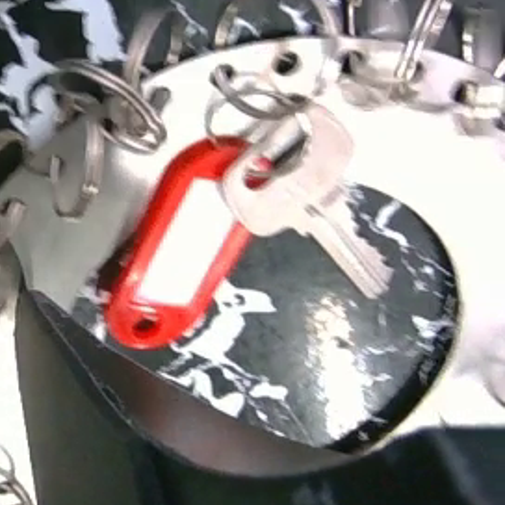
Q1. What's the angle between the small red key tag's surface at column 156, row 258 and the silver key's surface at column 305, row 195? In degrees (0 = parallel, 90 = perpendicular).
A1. 13 deg.

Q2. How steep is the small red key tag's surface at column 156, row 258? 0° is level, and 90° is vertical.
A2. 8 deg.

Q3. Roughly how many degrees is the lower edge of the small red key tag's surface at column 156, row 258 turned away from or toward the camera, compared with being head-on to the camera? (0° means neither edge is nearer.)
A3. 35 deg away.

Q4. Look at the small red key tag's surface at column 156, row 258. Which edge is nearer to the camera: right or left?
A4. Left.

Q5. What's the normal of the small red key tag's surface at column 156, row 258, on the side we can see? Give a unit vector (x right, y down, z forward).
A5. [0.47, 0.52, -0.71]

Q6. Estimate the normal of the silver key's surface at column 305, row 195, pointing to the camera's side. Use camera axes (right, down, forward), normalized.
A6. [0.63, 0.35, -0.69]

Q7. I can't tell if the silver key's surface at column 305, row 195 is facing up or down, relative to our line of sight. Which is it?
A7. Down.

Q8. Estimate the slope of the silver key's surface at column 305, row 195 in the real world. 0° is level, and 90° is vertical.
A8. 18 deg.

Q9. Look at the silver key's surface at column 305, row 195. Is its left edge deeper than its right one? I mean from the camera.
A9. Nope.

